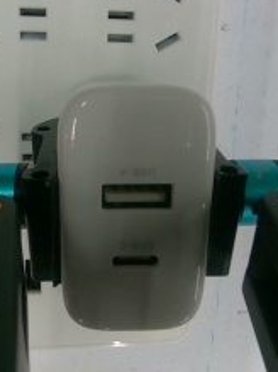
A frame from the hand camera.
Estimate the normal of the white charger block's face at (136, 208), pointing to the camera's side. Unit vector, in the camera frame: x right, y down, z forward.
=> (0.14, 0.27, -0.95)
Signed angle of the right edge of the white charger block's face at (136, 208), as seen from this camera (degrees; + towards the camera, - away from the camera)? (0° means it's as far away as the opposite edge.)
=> -8
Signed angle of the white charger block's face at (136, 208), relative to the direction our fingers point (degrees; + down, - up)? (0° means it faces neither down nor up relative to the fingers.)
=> -5
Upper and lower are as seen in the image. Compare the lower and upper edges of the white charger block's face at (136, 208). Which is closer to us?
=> upper
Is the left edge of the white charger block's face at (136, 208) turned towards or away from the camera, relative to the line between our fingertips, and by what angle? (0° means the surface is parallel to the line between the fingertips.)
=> towards by 1°
